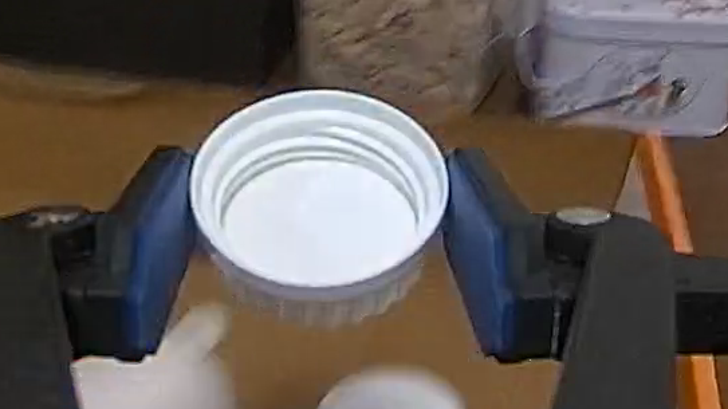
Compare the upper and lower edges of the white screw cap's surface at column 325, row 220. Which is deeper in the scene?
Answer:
Upper.
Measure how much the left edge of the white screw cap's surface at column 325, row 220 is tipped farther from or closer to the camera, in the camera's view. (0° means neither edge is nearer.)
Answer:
Farther by 3°.
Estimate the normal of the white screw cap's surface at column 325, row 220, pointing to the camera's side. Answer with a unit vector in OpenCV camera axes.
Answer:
[-0.01, -0.58, -0.81]
